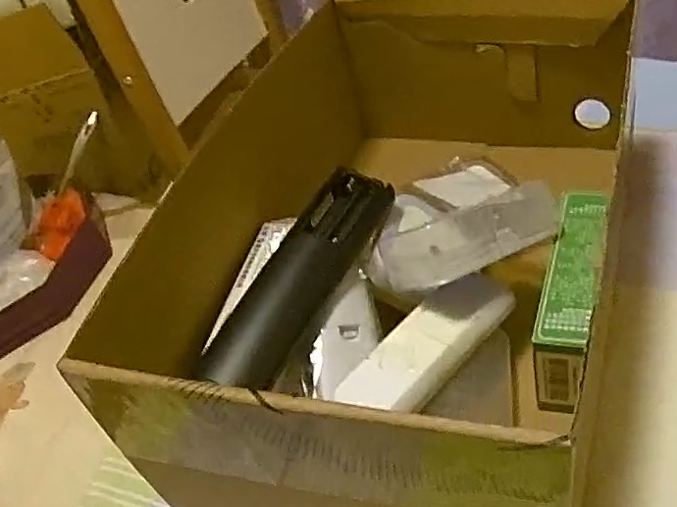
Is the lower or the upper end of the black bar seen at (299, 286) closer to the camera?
Lower
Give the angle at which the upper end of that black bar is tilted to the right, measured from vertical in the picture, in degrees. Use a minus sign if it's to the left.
33
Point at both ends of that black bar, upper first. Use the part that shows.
(375, 175) and (228, 401)
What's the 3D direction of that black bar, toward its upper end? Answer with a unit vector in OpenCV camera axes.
x=0.49, y=-0.75, z=0.43
